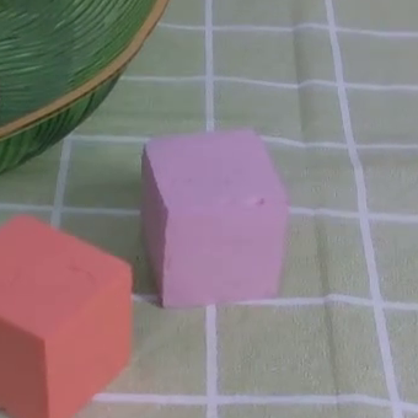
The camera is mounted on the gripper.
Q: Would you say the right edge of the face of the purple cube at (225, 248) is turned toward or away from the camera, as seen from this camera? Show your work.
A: Normal (right, down, forward): [0.22, 0.60, -0.77]
Result: away from the camera
